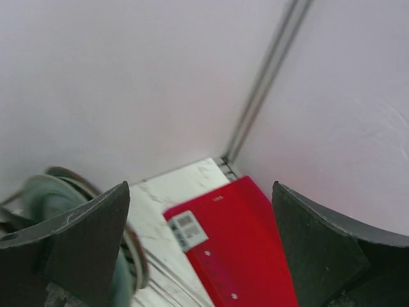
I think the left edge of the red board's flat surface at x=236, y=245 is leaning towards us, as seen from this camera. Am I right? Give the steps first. Normal (right, down, forward): x=0.25, y=-0.65, z=-0.72
Result: yep
